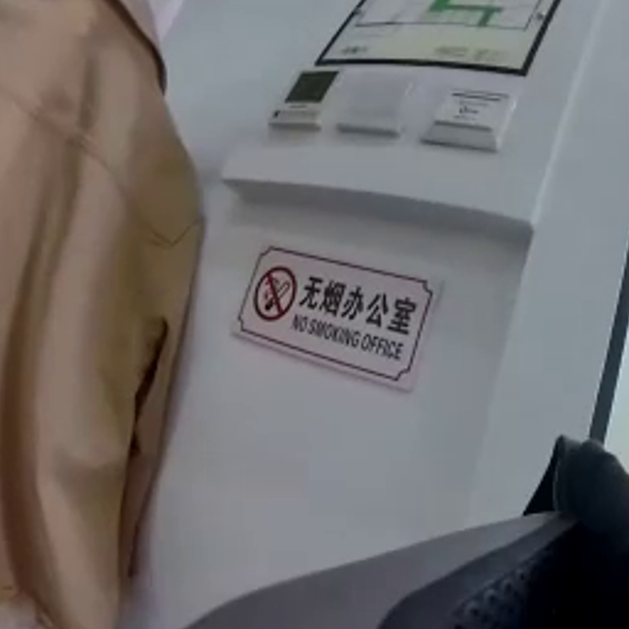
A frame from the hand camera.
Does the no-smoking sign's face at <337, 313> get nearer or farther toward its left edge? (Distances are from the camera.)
farther
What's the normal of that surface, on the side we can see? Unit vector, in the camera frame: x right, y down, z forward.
[-0.60, -0.20, -0.78]
